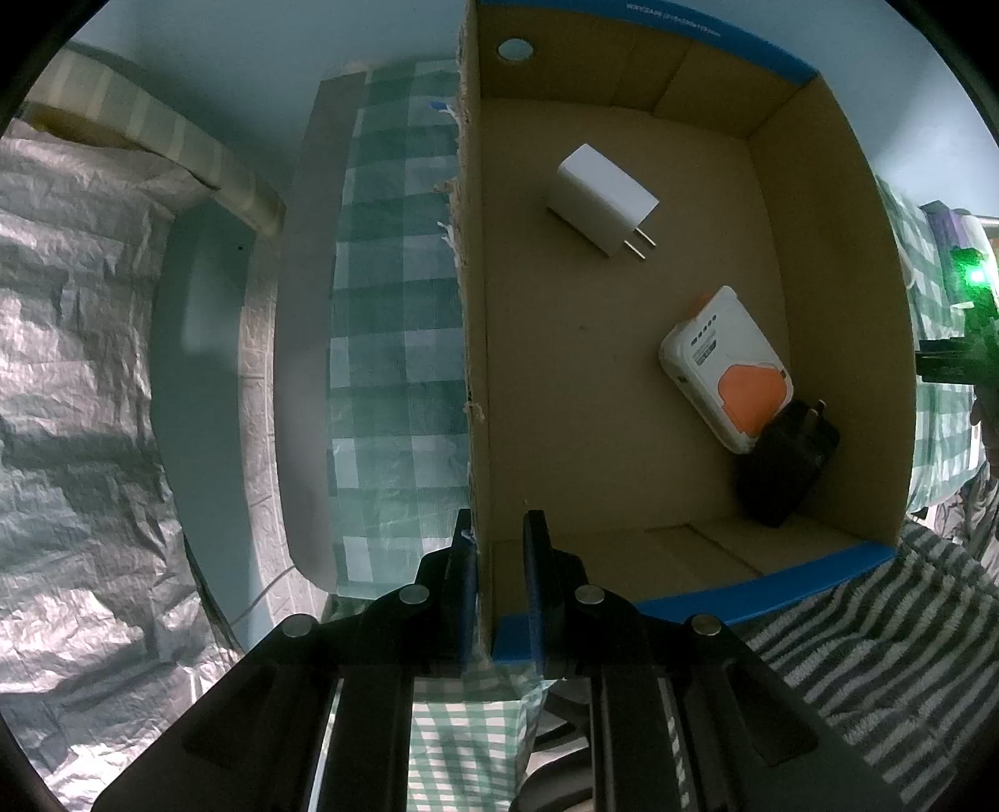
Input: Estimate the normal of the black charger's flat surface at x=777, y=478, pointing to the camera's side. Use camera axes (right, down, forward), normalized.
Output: (-0.87, 0.28, -0.41)
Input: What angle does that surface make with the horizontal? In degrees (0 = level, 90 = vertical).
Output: 67°.
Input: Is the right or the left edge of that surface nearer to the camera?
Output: The right edge.
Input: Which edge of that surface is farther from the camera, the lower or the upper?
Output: The lower edge.
